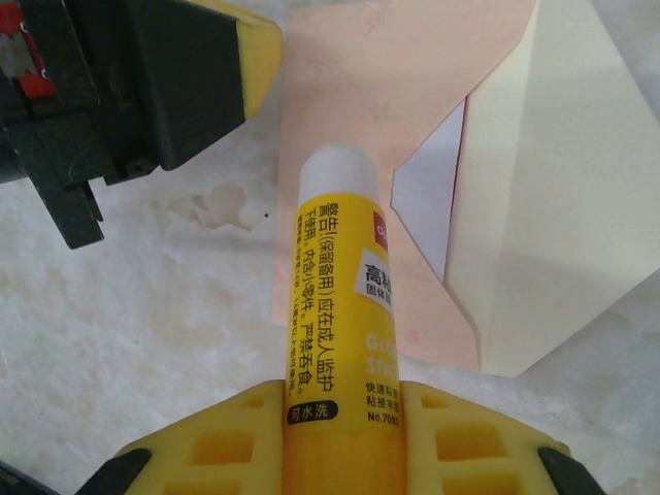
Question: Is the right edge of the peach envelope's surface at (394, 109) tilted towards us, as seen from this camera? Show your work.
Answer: Normal (right, down, forward): [-0.42, 0.15, -0.89]
Result: yes

